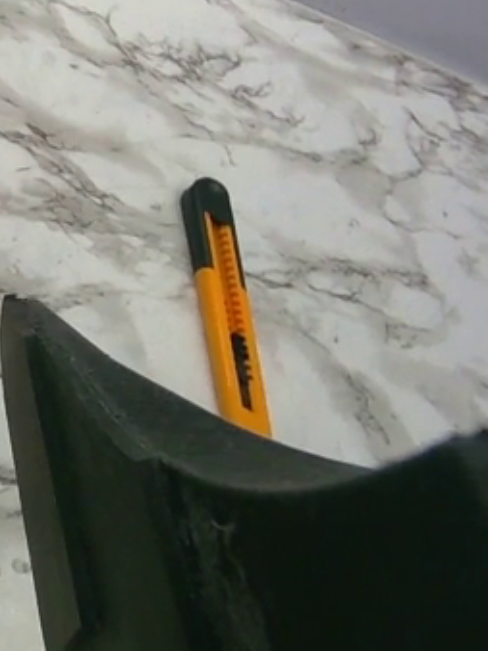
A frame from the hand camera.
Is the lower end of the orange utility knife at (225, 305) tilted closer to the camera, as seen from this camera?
yes
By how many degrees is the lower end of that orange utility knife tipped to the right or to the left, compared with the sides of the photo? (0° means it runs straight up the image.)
right by 10 degrees
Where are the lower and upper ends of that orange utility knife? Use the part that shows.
(248, 437) and (203, 179)
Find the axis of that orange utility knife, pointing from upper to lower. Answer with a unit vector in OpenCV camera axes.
[0.14, 0.95, -0.27]
